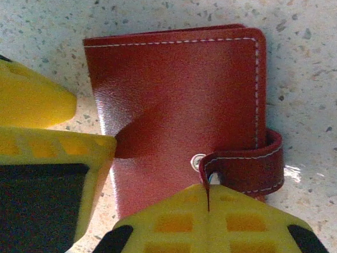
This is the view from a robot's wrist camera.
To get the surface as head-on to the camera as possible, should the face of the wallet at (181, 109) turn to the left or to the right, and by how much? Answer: Turn it 22° right.
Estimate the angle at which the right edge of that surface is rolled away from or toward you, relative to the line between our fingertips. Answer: 15° toward.
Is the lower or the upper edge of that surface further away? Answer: Lower.
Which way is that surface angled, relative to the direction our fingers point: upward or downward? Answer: Up.
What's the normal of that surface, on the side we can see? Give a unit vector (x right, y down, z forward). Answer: x=-0.40, y=0.37, z=-0.84
